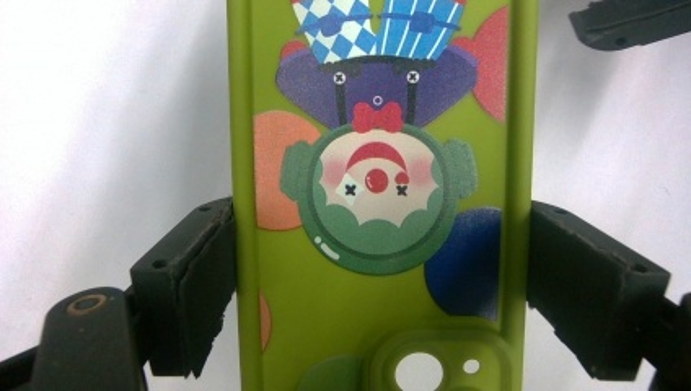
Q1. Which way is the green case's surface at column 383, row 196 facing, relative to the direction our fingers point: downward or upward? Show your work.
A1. Normal (right, down, forward): [-0.02, 0.07, -1.00]
Fingers: [0.00, -0.30, 0.95]
Result: upward

